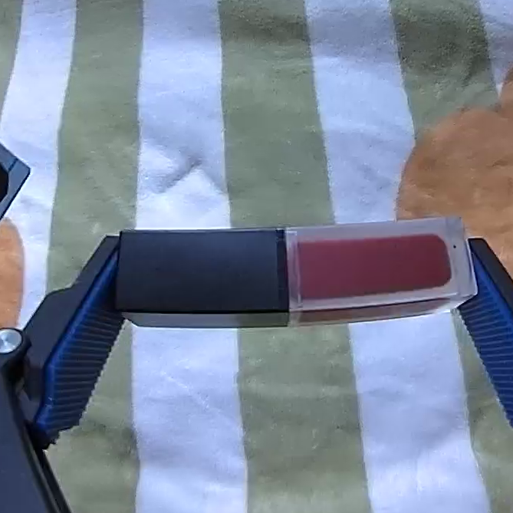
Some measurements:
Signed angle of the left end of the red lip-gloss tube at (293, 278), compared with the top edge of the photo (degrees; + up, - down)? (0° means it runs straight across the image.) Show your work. Ends: left (113, 279); right (473, 261)
Result: -3
